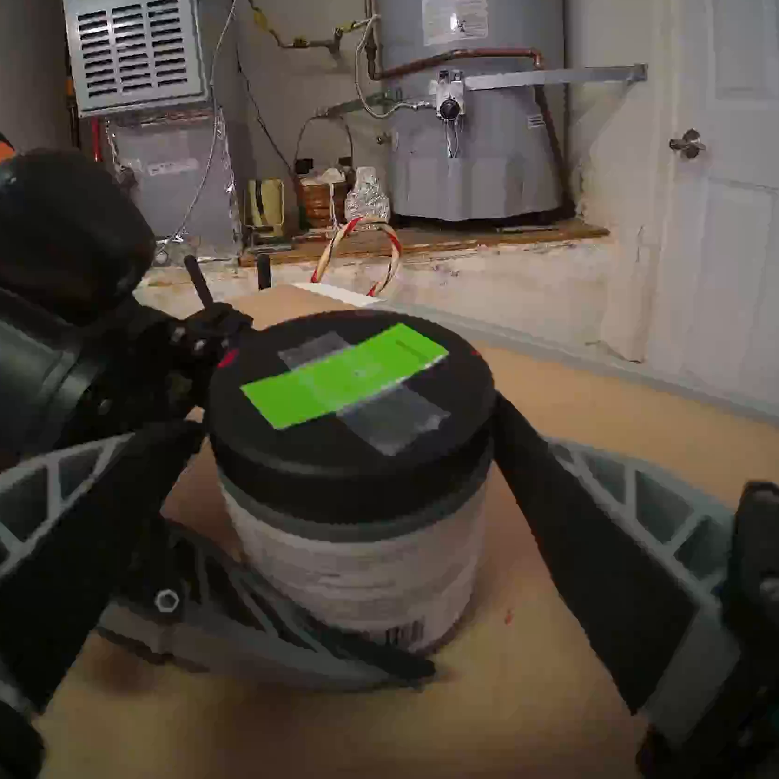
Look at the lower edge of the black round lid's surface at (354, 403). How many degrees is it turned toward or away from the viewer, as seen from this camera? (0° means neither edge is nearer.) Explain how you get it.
Normal (right, down, forward): x=0.00, y=-0.77, z=-0.64
Result: 48° toward the viewer.
